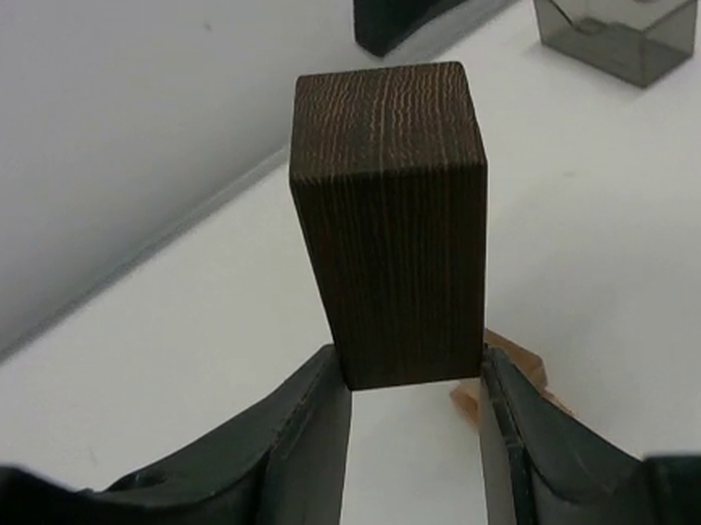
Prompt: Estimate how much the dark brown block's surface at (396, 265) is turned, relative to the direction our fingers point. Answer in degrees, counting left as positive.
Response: -5

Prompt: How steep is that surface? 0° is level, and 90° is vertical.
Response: 89°

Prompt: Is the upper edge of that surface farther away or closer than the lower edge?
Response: Closer

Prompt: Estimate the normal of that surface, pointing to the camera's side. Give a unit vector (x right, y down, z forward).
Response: (0.00, 0.73, -0.68)

